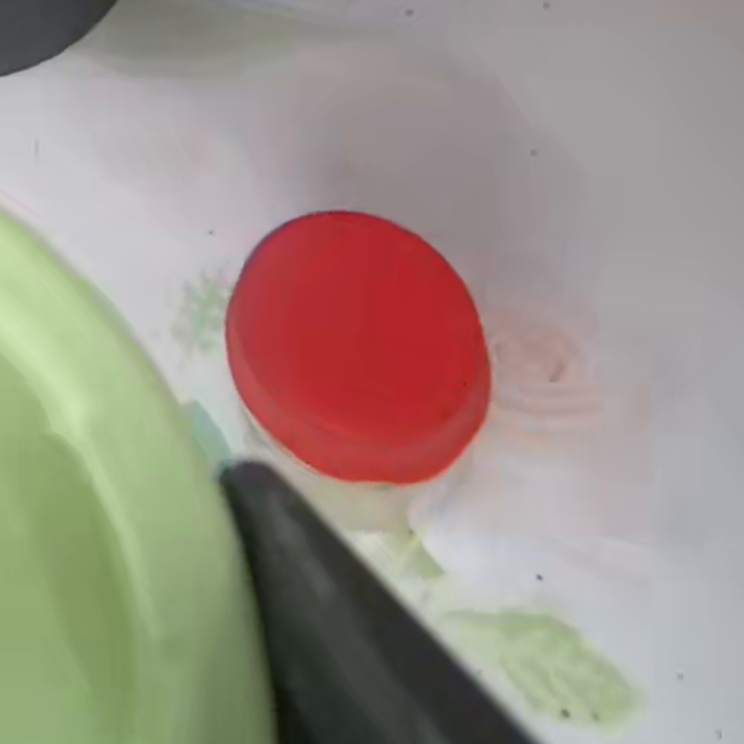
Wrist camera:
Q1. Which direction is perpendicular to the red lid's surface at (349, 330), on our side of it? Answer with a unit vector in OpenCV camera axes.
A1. [0.09, -0.18, -0.98]

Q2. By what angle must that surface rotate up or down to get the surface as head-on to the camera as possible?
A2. turn it down by 12 deg

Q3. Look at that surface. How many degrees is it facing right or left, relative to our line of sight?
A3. right by 4 deg

